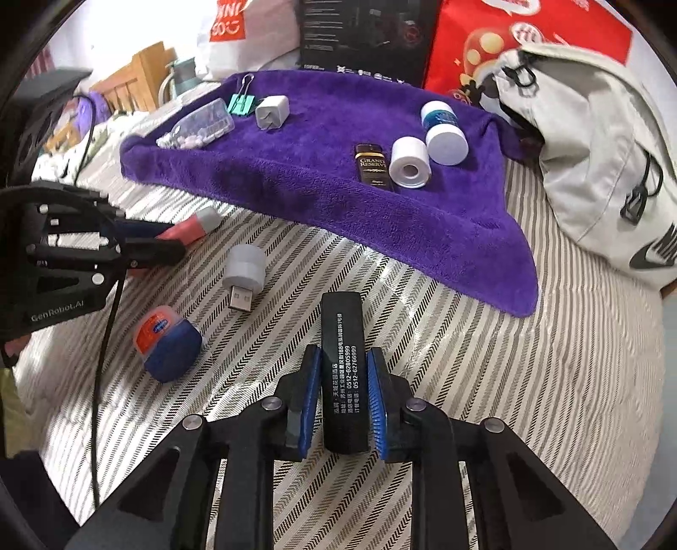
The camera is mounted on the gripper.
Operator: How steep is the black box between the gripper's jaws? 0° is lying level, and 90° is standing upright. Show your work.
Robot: Ends: upper [340, 292]; lower [347, 454]
Axis, lower to upper (right, down, forward): [-0.03, -0.86, 0.50]
Up: [0.01, -0.51, -0.86]
Result: 0 deg
